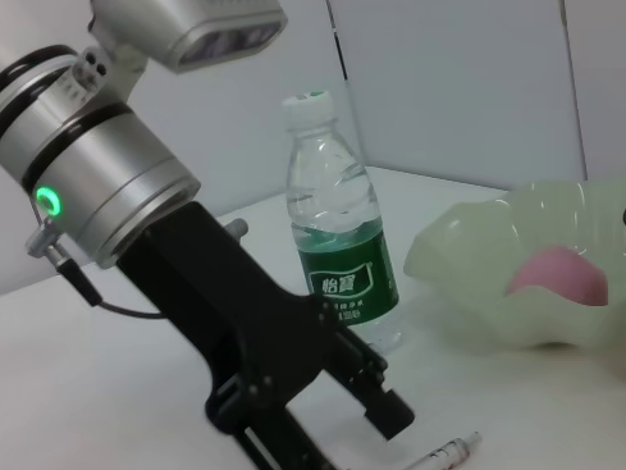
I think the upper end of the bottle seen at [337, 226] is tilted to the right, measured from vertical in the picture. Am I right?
No.

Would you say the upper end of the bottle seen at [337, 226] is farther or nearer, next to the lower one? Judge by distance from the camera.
Nearer.

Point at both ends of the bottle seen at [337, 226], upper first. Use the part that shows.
[296, 96] and [377, 355]

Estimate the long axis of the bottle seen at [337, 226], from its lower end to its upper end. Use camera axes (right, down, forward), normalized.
(-0.30, -0.94, -0.18)

